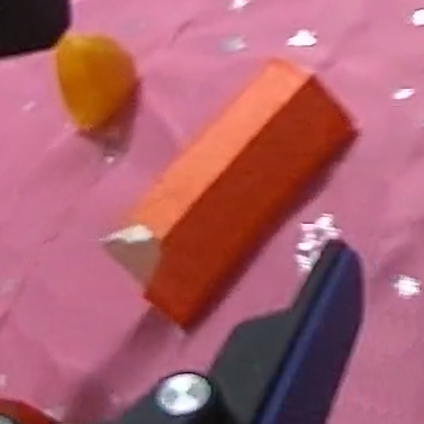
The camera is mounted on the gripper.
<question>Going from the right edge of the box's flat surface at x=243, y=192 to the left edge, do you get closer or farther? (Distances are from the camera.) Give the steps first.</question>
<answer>Normal (right, down, forward): [0.24, 0.16, -0.96]
Result: closer</answer>
